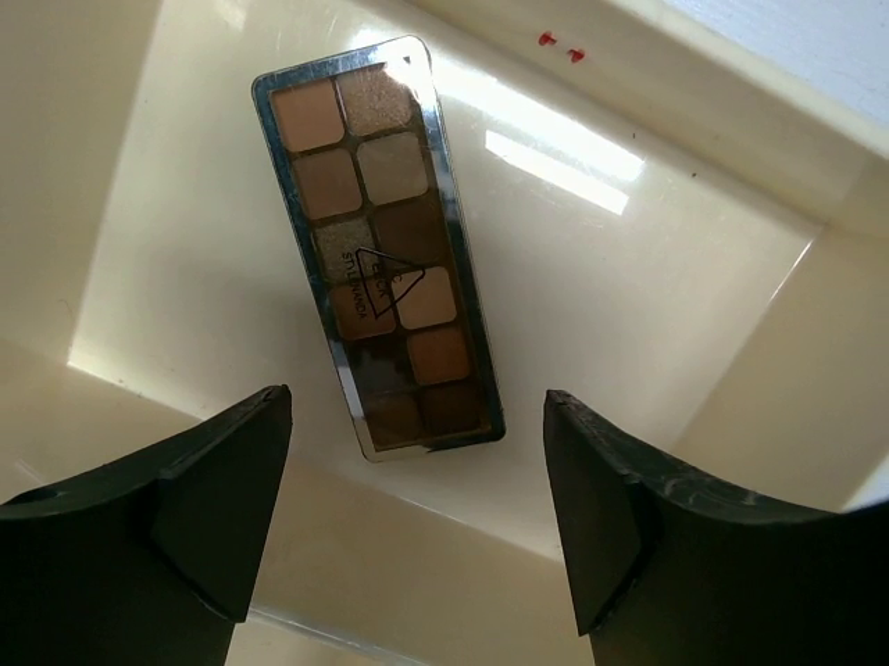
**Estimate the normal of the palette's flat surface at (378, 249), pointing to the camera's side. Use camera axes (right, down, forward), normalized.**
x=0.05, y=0.31, z=-0.95

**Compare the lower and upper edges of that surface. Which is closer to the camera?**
Upper.

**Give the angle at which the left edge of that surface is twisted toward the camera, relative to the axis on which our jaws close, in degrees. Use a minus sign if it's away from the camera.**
2

